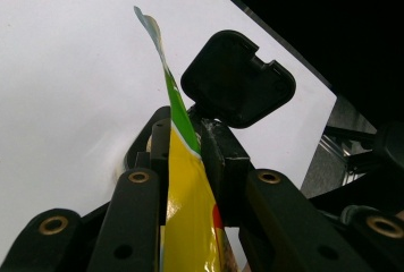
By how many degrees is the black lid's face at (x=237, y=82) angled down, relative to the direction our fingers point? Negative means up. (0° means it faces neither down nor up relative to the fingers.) 32
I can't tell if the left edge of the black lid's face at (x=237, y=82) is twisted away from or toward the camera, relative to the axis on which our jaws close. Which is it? Away from the camera
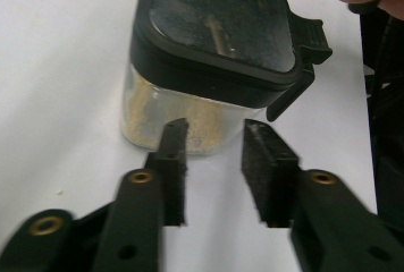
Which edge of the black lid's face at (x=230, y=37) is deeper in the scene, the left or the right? The right edge
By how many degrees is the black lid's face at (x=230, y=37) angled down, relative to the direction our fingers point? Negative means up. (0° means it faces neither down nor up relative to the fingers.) -43
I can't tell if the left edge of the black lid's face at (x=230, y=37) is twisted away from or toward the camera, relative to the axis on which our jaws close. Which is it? Toward the camera
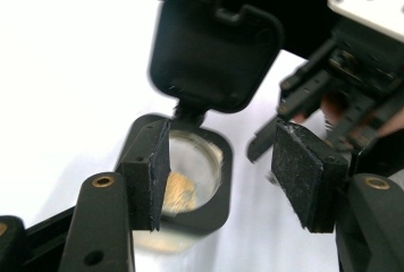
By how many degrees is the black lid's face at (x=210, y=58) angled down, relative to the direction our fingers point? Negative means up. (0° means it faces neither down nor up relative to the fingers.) 27
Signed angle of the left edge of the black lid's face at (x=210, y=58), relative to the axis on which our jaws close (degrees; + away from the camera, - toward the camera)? 6
